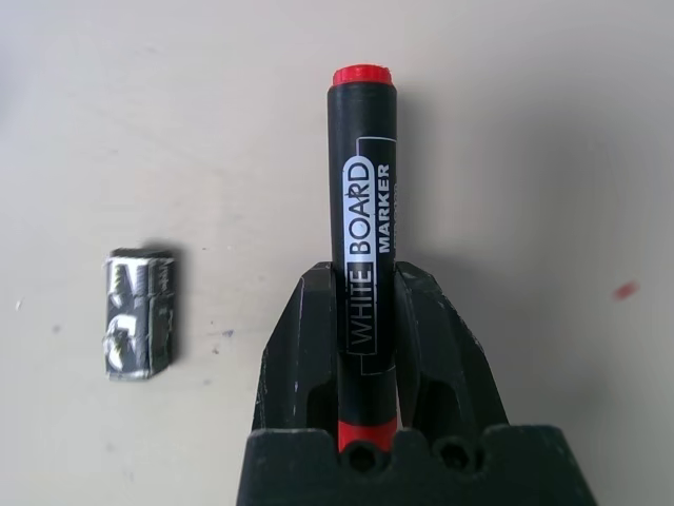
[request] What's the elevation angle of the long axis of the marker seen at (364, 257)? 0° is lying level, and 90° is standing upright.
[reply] 6°
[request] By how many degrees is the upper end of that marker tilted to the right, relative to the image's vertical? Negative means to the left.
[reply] -1
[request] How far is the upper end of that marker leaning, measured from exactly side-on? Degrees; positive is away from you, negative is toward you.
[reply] -7
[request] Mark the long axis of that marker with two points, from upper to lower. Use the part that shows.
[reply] (361, 64) and (367, 451)
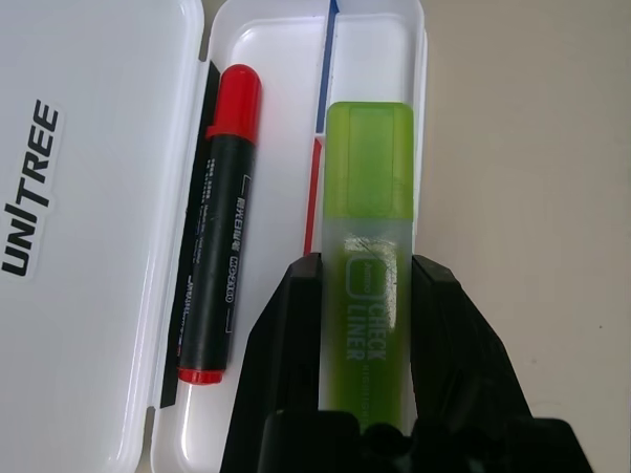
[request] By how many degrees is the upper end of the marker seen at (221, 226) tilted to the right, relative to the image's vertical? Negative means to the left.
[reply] 8
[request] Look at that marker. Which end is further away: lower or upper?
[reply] the upper end
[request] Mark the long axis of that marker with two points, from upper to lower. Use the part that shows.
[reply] (243, 65) and (200, 384)
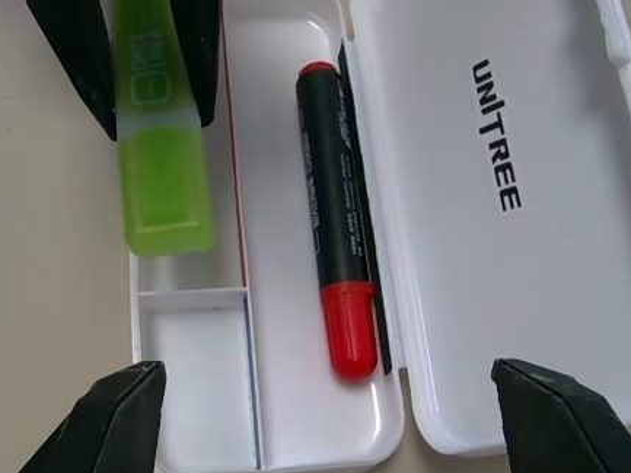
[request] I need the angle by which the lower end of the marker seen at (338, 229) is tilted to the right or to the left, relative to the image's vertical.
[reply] 8° to the right
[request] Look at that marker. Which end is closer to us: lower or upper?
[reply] the lower end
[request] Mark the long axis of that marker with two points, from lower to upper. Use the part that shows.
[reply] (359, 381) and (315, 62)
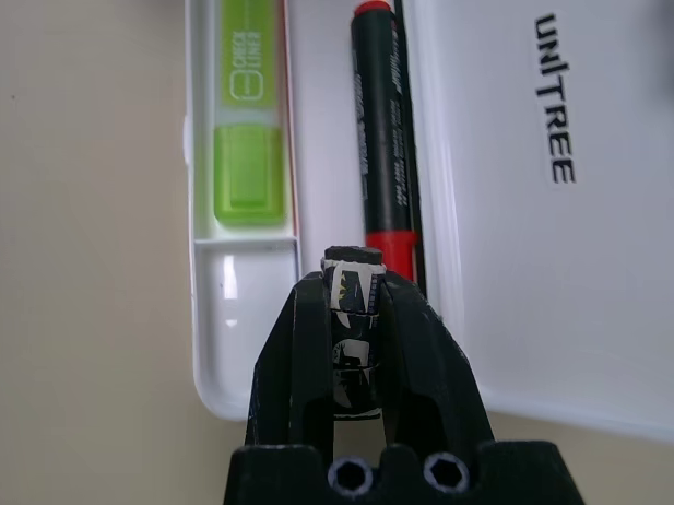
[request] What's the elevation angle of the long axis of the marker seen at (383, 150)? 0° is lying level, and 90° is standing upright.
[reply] 1°
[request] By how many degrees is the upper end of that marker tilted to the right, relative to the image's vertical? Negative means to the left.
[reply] -4
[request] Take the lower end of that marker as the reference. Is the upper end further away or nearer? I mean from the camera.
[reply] further away
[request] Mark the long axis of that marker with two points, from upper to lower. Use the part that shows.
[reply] (372, 0) and (393, 280)
